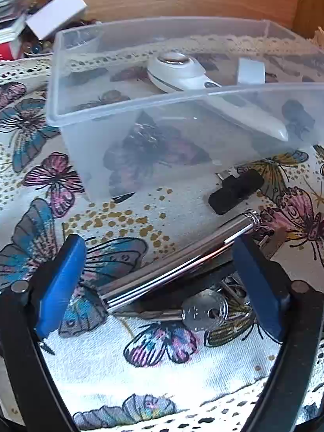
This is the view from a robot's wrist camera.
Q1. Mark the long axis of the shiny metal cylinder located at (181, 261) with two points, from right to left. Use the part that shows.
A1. (258, 213) and (101, 301)

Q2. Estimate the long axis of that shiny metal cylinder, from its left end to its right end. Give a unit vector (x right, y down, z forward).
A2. (0.87, -0.42, 0.26)

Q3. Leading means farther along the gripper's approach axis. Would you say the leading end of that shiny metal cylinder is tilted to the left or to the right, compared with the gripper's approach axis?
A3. Right.

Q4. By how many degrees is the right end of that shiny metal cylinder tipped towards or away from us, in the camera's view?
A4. 16° away.

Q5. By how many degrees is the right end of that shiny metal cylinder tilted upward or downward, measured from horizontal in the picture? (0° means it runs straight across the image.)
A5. 29° up.

